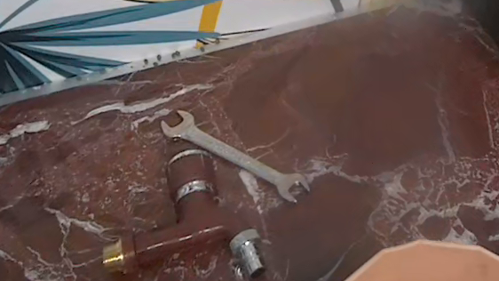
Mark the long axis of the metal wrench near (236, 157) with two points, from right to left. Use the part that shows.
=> (306, 195) and (165, 118)
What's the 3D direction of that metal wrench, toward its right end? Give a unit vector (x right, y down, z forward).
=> (0.82, 0.40, -0.40)
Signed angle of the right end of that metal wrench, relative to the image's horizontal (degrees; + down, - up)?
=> 29
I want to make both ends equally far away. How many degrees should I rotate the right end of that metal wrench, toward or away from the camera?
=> turn it away from the camera by 25 deg
